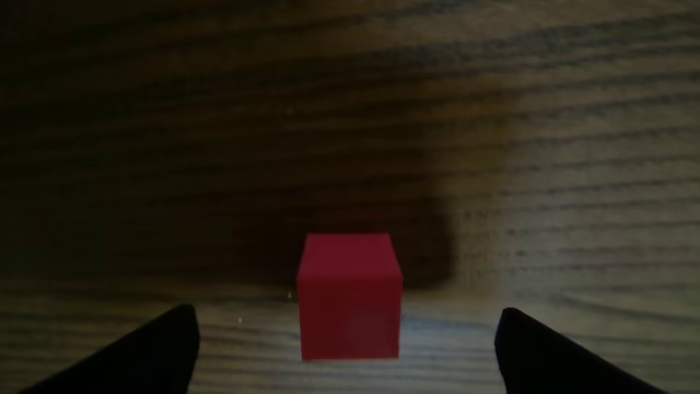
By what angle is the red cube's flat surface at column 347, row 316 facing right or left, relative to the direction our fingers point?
2° right
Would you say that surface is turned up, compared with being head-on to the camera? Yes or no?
No
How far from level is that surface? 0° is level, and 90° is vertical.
2°
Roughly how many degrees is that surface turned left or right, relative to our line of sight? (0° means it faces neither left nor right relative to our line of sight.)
1° right
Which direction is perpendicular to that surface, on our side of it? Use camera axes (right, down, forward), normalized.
(0.03, 0.24, -0.97)
